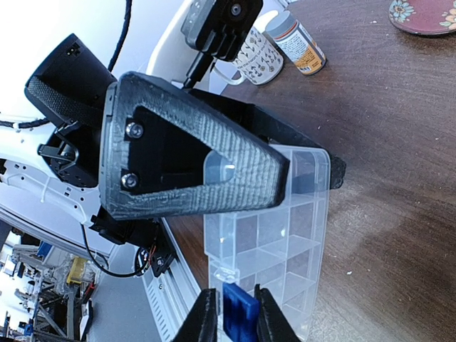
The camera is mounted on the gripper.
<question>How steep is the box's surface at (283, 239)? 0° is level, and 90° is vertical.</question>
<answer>89 degrees</answer>
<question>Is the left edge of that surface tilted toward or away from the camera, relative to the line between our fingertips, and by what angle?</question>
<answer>36 degrees toward the camera</answer>
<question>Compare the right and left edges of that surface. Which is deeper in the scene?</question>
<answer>the right edge</answer>
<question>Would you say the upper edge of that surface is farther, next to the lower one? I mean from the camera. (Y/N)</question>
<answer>N</answer>
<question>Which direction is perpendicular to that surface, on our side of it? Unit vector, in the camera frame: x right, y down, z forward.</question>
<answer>x=0.57, y=0.16, z=-0.81</answer>
